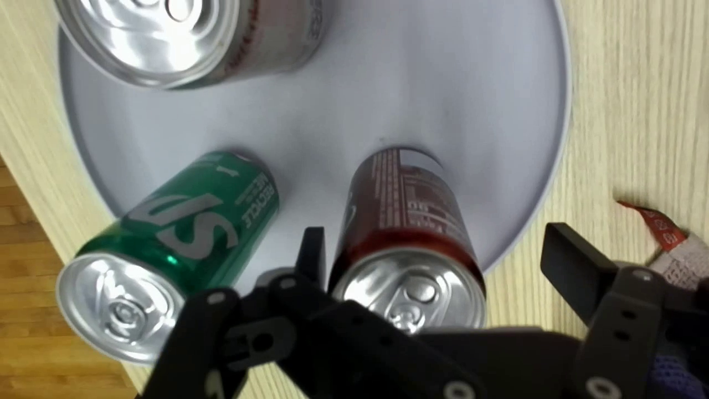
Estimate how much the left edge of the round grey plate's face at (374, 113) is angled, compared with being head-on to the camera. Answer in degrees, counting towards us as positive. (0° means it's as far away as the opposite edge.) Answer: -4
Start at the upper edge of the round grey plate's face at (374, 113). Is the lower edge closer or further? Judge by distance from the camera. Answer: Further.
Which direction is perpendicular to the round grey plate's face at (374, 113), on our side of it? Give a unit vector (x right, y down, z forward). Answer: (-0.11, 0.39, -0.92)
